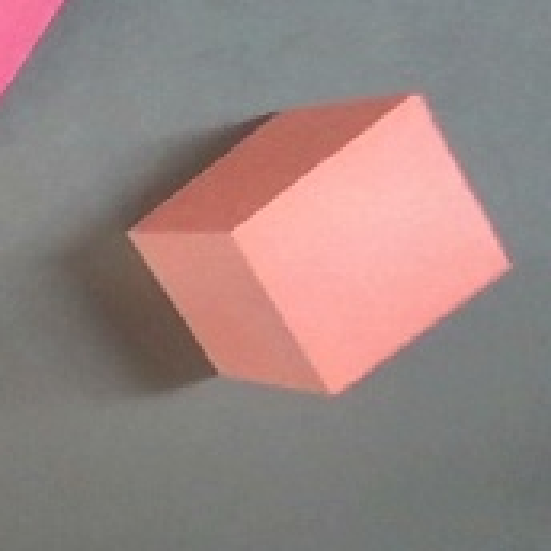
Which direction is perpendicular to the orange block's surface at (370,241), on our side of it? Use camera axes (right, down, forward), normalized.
x=0.52, y=0.07, z=-0.85
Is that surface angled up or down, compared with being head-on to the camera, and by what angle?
4 deg down
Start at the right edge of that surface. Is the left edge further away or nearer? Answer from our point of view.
nearer
